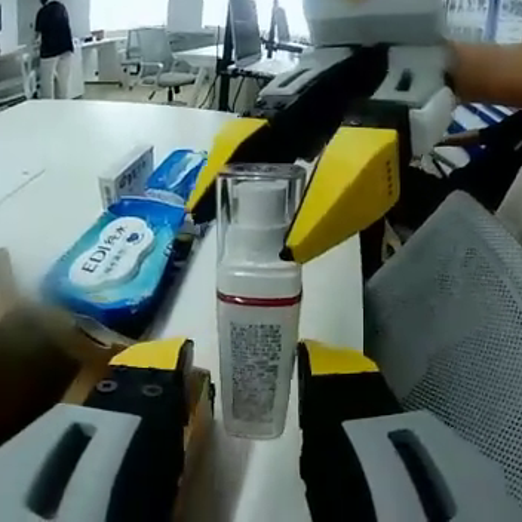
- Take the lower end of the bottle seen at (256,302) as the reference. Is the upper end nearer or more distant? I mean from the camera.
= Nearer
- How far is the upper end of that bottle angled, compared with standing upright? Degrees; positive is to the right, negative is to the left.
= -9
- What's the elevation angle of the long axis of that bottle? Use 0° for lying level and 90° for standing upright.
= 63°
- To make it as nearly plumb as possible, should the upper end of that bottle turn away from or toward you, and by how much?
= Turn it 26° toward me
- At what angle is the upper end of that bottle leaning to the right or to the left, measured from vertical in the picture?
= 0°
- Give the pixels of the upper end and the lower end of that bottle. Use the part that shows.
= (255,164) and (256,438)
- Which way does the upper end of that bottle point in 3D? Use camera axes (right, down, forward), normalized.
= [-0.01, -0.95, -0.31]
